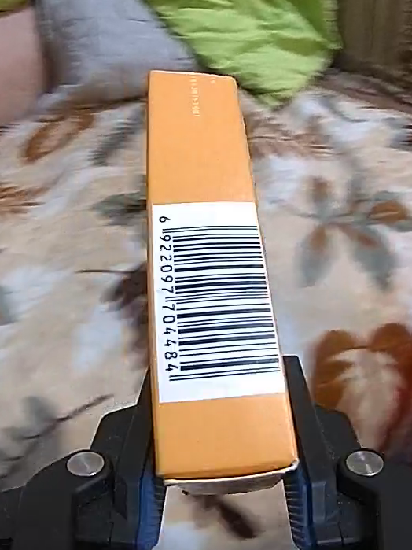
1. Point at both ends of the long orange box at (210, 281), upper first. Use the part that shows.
(192, 69) and (231, 492)
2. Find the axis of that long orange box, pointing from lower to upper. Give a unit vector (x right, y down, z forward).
x=-0.08, y=-0.88, z=0.48
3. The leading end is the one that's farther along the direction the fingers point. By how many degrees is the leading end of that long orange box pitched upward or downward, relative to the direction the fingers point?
43° up
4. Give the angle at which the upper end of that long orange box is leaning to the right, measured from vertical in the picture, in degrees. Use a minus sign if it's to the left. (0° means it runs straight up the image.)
-5
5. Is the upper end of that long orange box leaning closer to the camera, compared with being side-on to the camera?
No
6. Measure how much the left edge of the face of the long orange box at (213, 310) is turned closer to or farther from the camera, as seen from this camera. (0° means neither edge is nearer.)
2° closer
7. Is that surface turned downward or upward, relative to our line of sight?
Up
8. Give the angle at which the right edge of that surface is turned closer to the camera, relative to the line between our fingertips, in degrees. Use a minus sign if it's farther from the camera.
-2
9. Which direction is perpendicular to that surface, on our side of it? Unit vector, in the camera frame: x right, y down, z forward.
x=0.02, y=-0.48, z=-0.88
